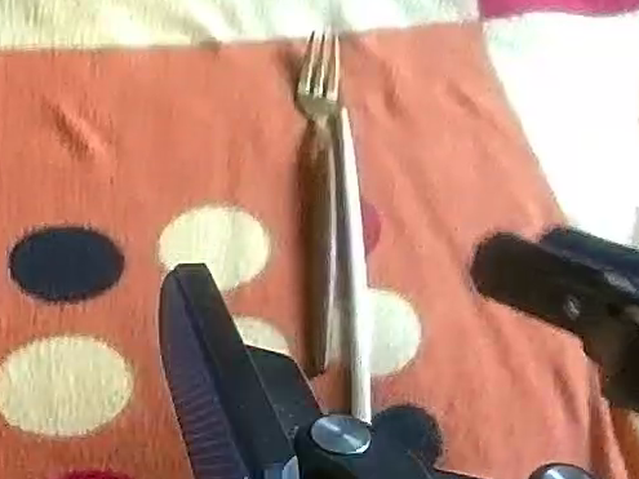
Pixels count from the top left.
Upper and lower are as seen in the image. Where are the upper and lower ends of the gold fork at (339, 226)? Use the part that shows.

(315, 31) and (350, 421)

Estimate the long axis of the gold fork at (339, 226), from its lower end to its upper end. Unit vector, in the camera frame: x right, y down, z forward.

[-0.07, -0.86, 0.50]

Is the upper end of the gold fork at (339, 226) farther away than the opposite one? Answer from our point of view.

yes

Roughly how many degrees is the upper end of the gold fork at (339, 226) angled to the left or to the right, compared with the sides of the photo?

to the left by 5 deg

